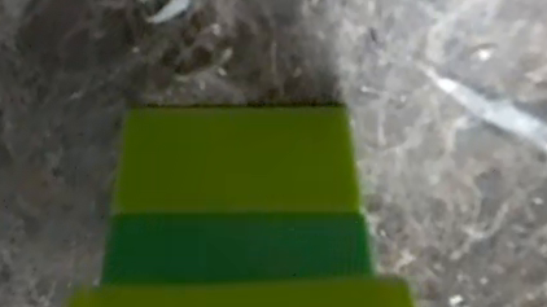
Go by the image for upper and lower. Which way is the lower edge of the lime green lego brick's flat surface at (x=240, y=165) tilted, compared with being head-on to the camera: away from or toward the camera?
toward the camera
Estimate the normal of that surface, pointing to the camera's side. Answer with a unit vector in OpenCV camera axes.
x=0.01, y=-0.75, z=-0.66
